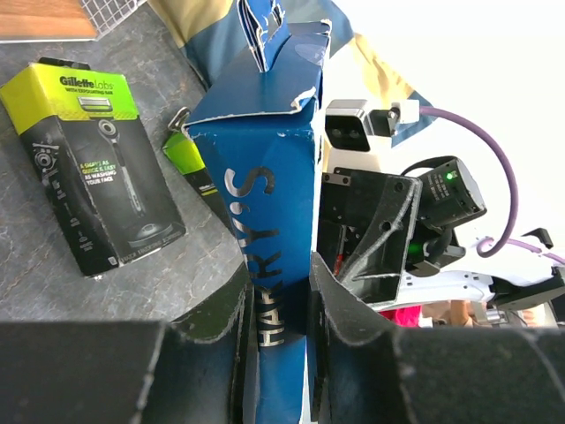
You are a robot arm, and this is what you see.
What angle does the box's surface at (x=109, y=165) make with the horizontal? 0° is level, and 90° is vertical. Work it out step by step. Normal (right, down, forward): [0.86, -0.27, -0.43]
Up: [0.86, -0.27, -0.43]
Result: 0°.
